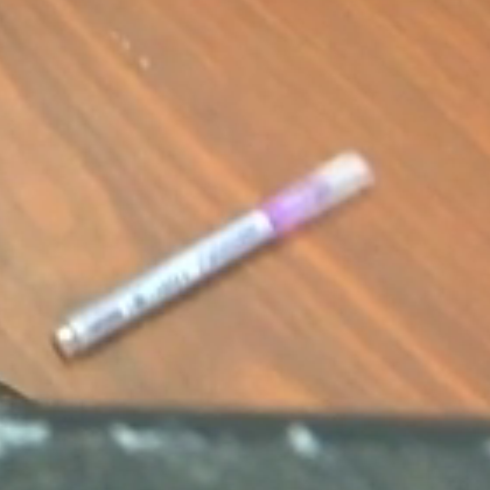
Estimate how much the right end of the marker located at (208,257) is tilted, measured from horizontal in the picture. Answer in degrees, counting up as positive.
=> 30
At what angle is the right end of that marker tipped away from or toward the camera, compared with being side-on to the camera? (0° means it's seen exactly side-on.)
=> 17° away
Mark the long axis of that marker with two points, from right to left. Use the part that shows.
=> (367,164) and (56,346)
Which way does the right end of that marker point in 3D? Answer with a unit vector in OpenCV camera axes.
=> (0.80, -0.51, 0.32)
